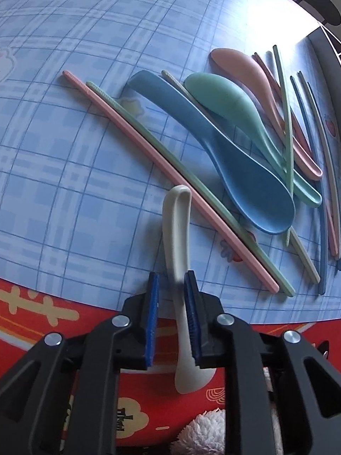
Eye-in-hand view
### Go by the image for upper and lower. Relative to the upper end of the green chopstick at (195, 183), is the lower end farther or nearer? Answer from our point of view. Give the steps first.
Ends: lower (293, 296); upper (87, 81)
Axis, upper to lower (right, down, forward): [0.70, 0.68, 0.21]
Result: farther

